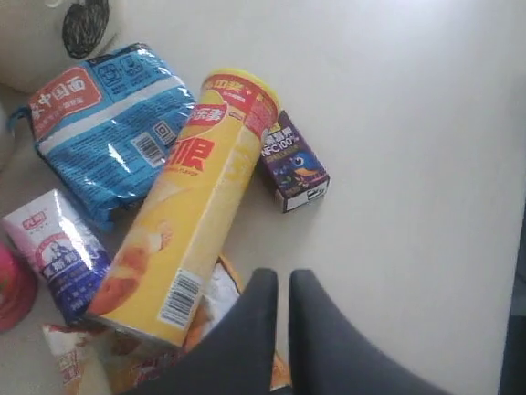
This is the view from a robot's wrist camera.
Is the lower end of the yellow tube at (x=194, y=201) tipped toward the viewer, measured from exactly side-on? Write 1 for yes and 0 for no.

1

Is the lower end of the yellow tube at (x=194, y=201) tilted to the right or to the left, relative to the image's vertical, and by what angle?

left by 25°

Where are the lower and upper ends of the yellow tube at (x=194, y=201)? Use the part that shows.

(x=132, y=335) and (x=252, y=75)

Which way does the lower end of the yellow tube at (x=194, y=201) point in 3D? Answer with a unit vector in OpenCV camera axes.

(-0.34, 0.87, -0.36)

